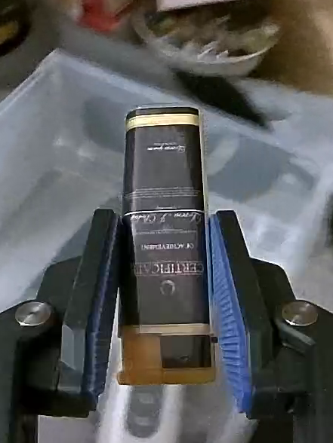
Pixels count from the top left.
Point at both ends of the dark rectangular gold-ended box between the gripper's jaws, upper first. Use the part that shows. (x=164, y=107) and (x=168, y=384)
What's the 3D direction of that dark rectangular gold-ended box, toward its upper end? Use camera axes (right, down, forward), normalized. [-0.01, -0.94, 0.33]
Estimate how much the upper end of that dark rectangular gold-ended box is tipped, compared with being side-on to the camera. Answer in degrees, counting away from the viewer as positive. 18
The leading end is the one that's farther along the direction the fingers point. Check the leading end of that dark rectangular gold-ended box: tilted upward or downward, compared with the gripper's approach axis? Up
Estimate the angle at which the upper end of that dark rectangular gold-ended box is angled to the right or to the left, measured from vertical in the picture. 1° left
